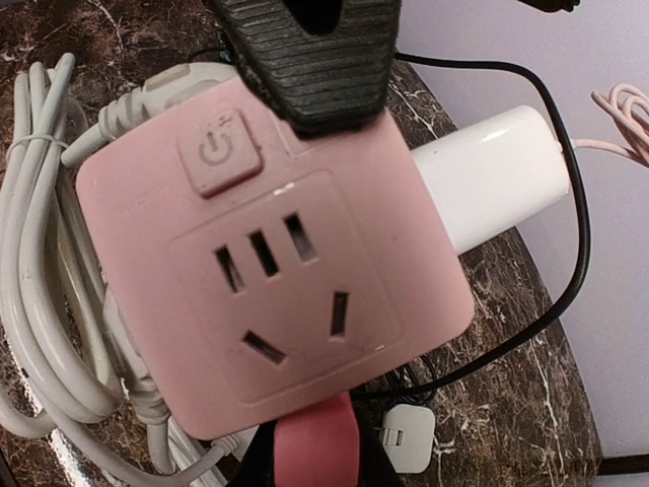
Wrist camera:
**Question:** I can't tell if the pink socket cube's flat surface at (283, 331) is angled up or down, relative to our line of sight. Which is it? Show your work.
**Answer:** Normal (right, down, forward): (0.07, 0.08, -0.99)
Result: Down.

